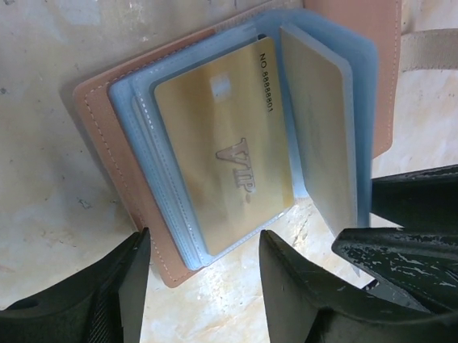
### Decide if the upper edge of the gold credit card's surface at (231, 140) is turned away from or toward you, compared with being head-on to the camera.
Toward.

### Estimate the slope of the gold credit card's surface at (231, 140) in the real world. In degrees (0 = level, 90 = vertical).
4 degrees.

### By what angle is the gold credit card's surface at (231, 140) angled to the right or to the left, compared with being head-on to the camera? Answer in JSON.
{"direction": "right", "degrees": 31}

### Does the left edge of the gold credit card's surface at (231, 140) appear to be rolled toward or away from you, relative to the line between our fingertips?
Toward.

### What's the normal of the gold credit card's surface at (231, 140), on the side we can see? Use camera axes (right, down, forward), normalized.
x=0.49, y=0.36, z=-0.80

